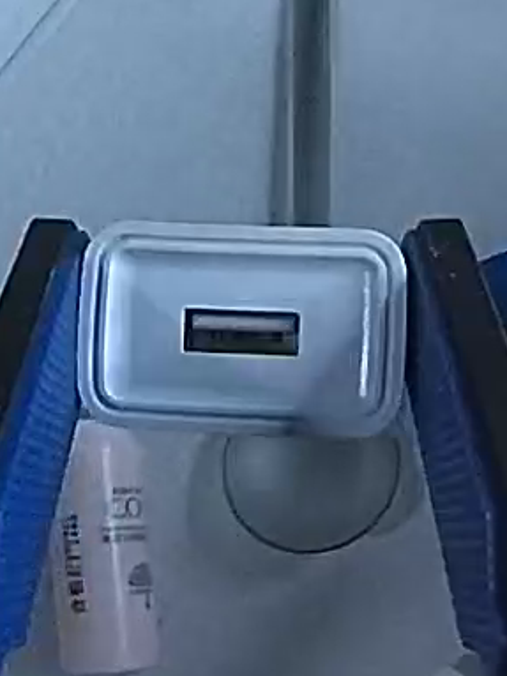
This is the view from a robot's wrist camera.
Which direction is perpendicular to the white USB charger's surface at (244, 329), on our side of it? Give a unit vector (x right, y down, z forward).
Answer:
(-0.01, 0.12, -0.99)
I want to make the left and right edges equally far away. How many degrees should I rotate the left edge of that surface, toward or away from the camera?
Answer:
turn it toward the camera by 1°
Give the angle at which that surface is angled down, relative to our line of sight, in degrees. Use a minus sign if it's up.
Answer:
7
